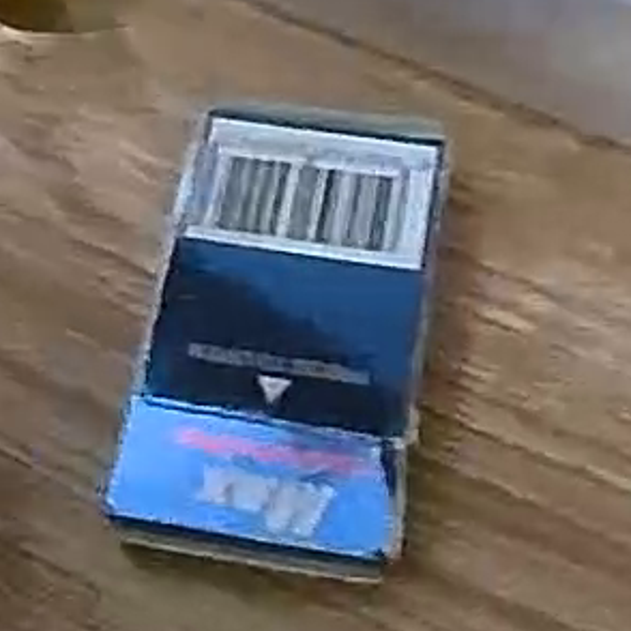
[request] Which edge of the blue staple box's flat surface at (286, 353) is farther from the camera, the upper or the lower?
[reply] Upper.
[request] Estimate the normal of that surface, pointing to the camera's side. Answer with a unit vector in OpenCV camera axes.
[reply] x=-0.04, y=-0.42, z=-0.90
